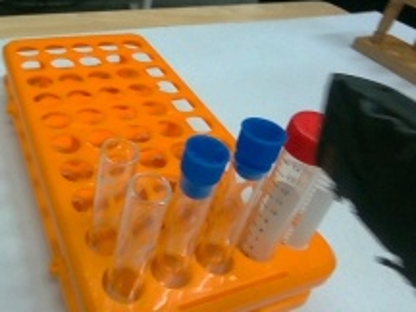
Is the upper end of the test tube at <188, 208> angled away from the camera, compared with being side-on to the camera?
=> No
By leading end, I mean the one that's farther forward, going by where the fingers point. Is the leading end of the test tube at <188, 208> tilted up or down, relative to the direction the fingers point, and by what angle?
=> 73 degrees down
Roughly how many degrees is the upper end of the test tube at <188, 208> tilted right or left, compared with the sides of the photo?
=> 16 degrees right
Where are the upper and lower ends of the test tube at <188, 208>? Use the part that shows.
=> <208, 136> and <165, 286>
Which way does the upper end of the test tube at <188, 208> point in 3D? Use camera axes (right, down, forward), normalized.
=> x=0.22, y=-0.70, z=-0.68
